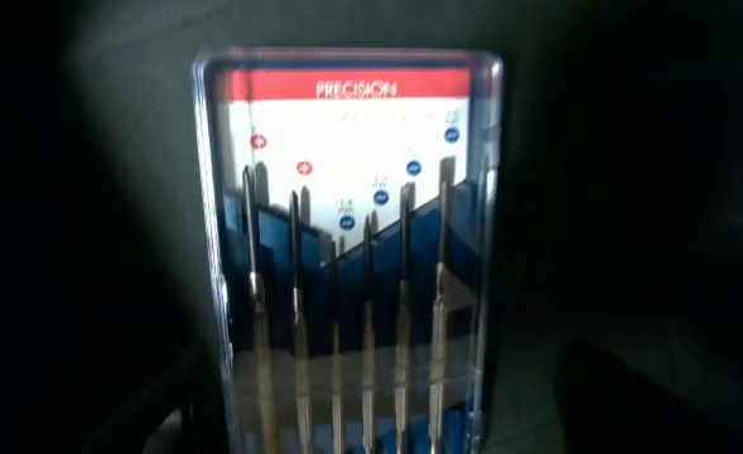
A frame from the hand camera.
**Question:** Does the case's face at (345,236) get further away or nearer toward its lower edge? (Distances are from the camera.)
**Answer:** Further away.

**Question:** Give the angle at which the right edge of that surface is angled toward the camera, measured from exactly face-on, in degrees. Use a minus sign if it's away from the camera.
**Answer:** -6

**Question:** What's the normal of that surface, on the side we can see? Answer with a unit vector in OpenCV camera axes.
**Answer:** (0.17, 0.19, -0.97)

